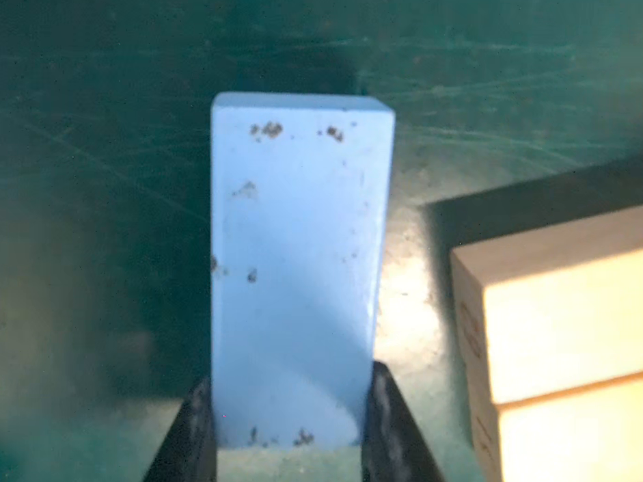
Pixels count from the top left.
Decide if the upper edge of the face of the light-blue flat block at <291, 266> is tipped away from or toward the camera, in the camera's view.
Toward
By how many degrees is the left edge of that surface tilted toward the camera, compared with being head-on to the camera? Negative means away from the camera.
3
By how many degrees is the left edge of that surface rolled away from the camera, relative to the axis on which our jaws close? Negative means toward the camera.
-1
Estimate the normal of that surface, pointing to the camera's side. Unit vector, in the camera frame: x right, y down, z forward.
x=0.11, y=0.44, z=-0.89
